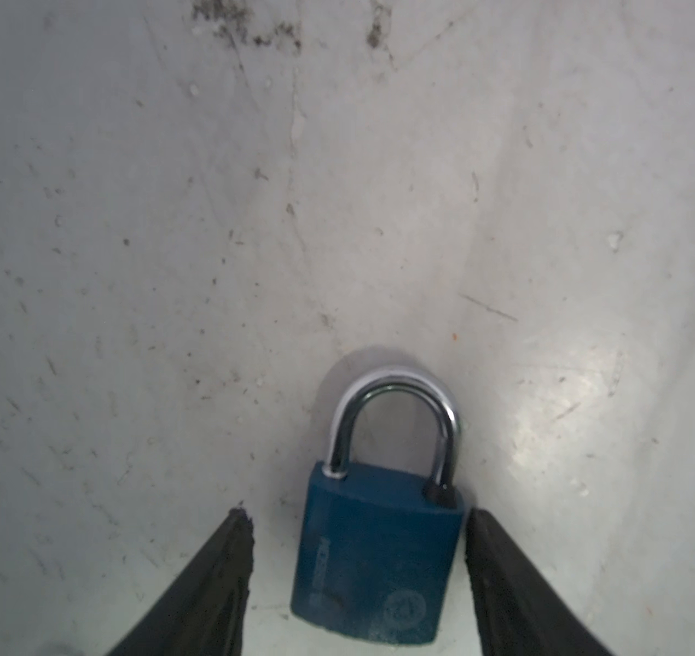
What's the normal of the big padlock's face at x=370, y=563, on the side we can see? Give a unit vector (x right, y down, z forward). x=-0.09, y=0.11, z=-0.99
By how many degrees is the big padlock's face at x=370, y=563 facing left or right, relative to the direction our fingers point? 3° left
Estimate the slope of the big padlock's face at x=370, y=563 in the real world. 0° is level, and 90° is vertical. 5°
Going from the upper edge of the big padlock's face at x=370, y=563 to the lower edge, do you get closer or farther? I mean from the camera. farther
